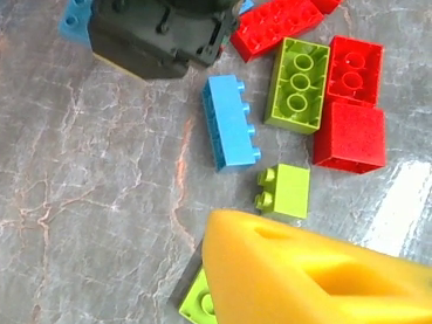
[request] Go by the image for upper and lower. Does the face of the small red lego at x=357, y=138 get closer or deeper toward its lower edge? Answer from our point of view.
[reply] closer
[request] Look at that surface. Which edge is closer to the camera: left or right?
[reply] the left edge
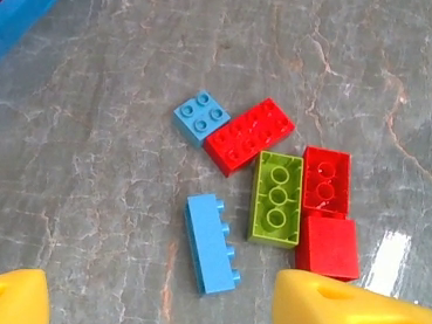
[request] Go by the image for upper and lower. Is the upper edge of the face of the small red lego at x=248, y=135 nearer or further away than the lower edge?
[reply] further away
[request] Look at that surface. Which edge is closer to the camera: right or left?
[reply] the left edge
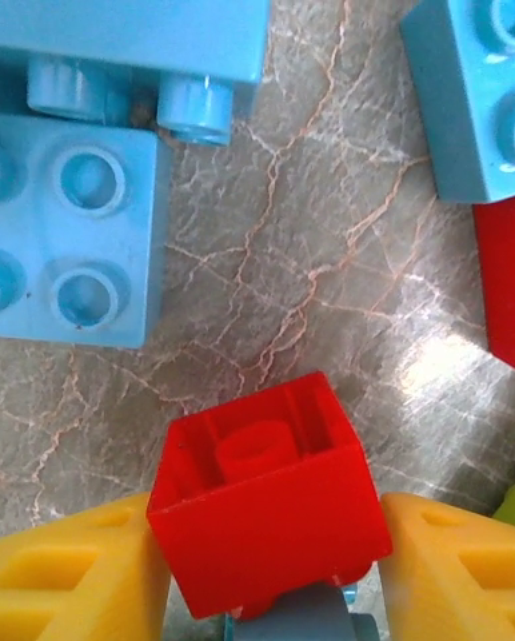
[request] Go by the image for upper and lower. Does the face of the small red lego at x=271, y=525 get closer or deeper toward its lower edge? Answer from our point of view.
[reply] deeper
